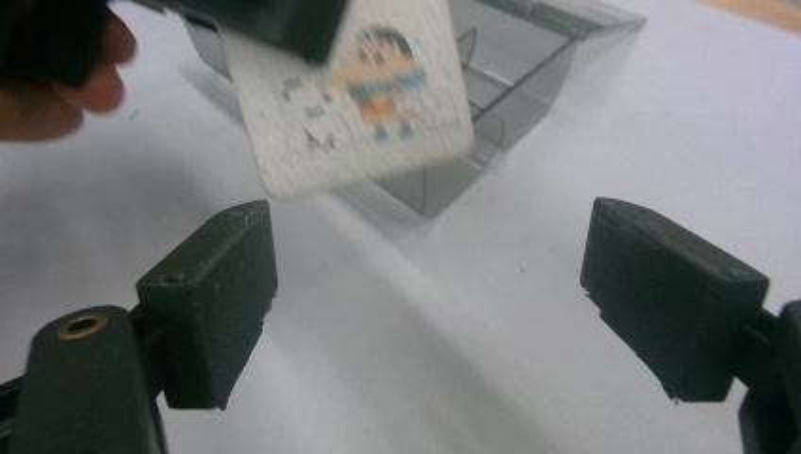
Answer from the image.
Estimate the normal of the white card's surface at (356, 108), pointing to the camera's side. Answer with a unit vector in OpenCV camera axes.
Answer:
x=0.11, y=0.18, z=-0.98
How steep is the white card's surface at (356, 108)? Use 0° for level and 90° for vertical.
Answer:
47°
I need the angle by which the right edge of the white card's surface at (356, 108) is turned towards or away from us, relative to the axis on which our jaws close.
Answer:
Away by 6°
